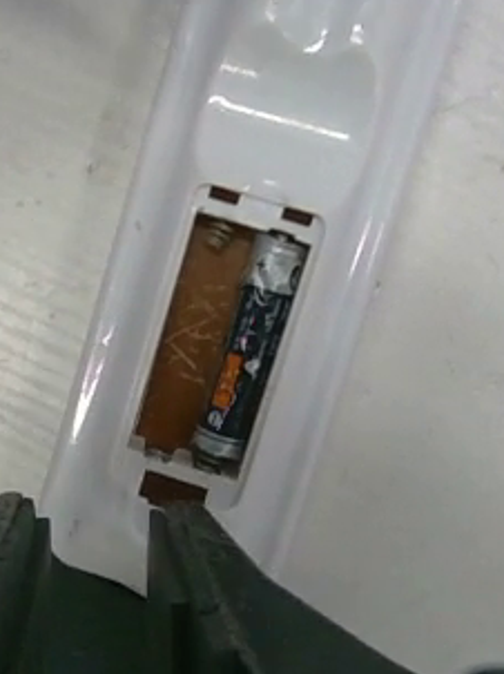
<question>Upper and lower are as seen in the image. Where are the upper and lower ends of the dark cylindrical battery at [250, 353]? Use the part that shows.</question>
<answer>[288, 236] and [213, 469]</answer>
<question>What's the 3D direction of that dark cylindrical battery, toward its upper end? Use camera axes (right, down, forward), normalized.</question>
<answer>x=0.30, y=-0.94, z=-0.18</answer>
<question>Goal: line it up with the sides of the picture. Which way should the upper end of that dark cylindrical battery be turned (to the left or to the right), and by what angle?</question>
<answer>turn it left by 18 deg</answer>
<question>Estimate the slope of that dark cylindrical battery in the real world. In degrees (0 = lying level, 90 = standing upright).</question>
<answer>6 deg</answer>
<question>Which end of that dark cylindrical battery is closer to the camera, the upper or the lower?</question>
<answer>upper</answer>
